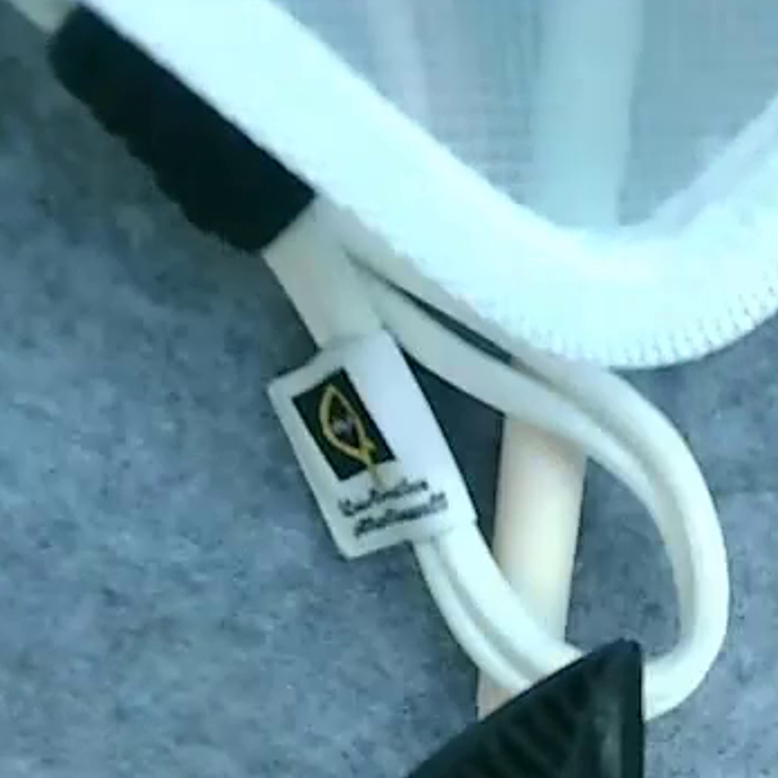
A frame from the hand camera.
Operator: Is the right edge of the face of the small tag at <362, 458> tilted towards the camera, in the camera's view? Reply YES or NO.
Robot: YES
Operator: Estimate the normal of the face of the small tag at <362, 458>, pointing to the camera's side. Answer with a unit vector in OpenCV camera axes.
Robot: [-0.65, 0.28, -0.71]
